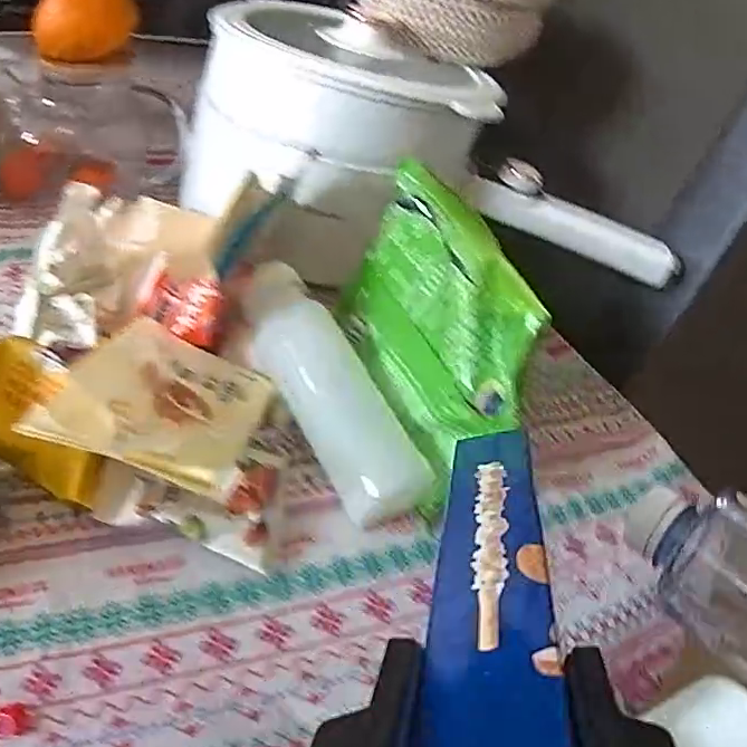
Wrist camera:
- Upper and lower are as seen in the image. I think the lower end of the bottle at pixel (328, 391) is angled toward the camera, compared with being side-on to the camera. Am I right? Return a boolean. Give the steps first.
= Ends: lower (405, 512); upper (253, 269)
Axis, upper to lower (right, down, forward): (0.51, 0.76, -0.41)
Result: true
